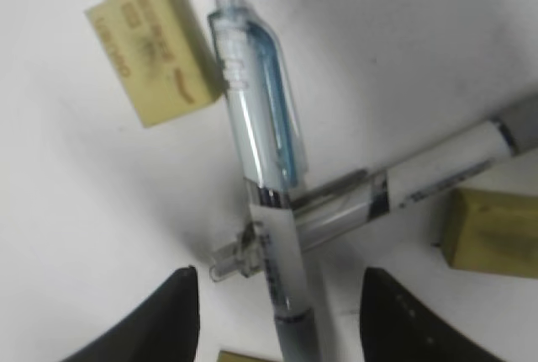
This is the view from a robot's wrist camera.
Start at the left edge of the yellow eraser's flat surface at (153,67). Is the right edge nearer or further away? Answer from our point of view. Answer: nearer
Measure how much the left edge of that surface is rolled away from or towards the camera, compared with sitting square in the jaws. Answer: away by 6°
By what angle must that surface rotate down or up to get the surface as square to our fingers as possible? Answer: turn it up by 6°
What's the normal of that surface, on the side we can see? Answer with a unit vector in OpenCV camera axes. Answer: (-0.11, 0.44, -0.89)
